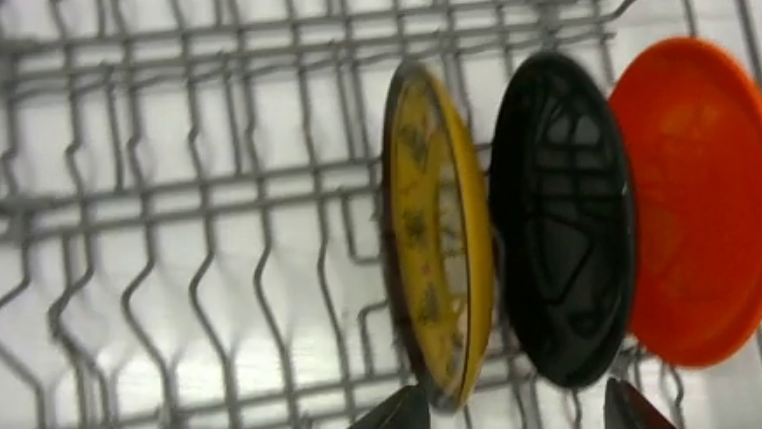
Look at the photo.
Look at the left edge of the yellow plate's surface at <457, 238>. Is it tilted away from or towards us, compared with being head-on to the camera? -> away from us
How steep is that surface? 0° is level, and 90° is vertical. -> 79 degrees
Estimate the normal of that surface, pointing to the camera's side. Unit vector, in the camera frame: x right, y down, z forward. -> (-0.99, 0.07, -0.16)
